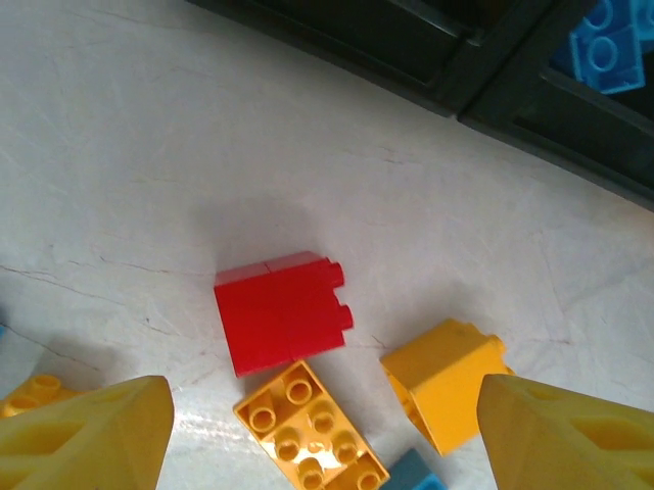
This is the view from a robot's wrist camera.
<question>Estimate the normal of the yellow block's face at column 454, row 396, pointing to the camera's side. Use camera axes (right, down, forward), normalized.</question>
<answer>(0.22, 0.08, -0.97)</answer>
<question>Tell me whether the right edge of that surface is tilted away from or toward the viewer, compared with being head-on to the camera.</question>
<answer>Away</answer>
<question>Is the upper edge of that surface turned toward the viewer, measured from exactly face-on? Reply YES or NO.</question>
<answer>YES</answer>
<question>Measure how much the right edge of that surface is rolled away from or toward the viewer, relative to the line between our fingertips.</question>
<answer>12 degrees away</answer>
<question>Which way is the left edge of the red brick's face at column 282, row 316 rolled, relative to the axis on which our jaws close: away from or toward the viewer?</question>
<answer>Toward</answer>
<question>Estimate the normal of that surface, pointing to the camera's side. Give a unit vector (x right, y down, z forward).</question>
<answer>(0.23, 0.06, -0.97)</answer>
